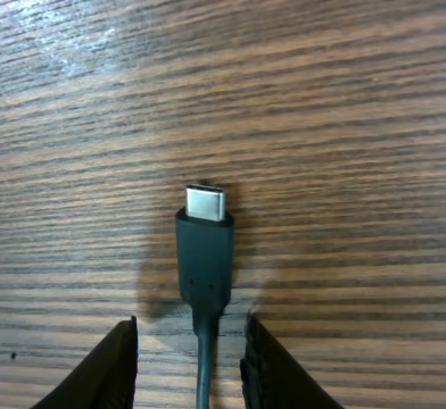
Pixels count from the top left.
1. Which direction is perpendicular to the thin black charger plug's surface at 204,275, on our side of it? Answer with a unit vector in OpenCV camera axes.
x=-0.17, y=0.49, z=-0.85
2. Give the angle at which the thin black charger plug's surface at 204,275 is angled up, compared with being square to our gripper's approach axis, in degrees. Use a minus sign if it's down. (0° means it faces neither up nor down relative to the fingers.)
-6
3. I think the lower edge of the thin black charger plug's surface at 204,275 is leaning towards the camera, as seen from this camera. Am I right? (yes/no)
no
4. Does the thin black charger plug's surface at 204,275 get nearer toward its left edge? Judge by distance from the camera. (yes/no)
no
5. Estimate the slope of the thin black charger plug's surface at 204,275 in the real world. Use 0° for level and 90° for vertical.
2°
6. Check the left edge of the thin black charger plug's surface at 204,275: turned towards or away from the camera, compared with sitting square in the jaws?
away
